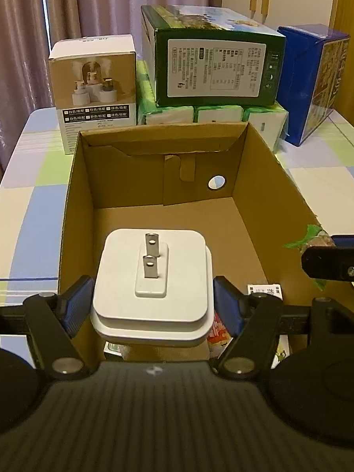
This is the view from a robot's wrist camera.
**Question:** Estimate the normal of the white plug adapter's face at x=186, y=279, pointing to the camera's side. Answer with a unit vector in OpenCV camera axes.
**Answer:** x=0.02, y=-0.64, z=-0.77

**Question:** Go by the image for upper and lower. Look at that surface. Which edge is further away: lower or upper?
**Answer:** Upper

